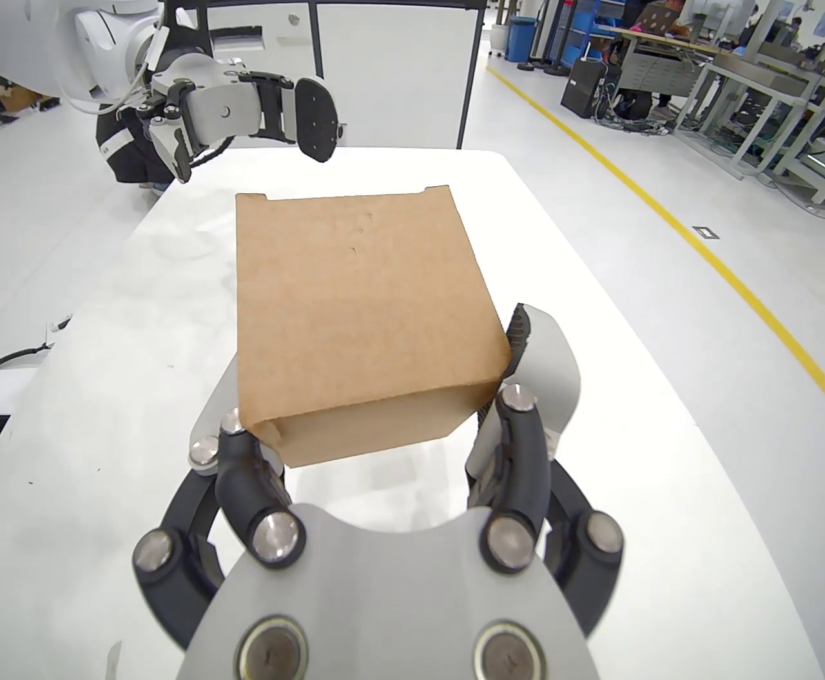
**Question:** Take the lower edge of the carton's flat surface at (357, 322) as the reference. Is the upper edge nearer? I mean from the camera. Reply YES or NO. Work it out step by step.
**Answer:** Normal (right, down, forward): x=0.17, y=-0.43, z=-0.89
Result: NO

